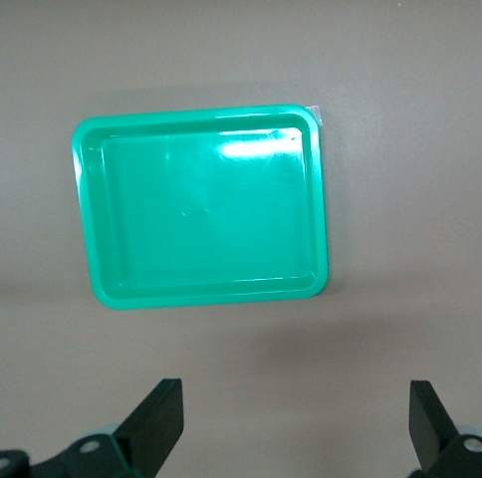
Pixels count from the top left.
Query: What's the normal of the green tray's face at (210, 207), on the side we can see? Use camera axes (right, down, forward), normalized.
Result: (-0.19, 0.12, -0.97)
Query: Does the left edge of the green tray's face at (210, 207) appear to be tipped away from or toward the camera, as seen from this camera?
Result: away from the camera
